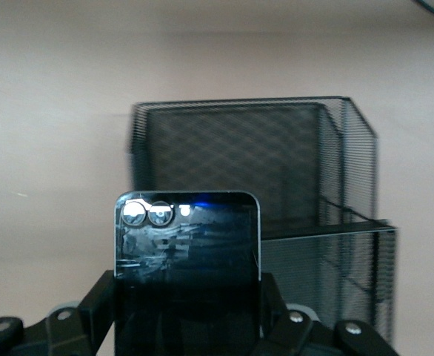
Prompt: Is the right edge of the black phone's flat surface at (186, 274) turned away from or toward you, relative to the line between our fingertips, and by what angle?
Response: 1° toward me

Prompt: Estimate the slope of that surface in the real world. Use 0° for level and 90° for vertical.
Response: 13°

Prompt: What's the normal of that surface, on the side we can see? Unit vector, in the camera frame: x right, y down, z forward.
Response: [0.01, -0.07, -1.00]

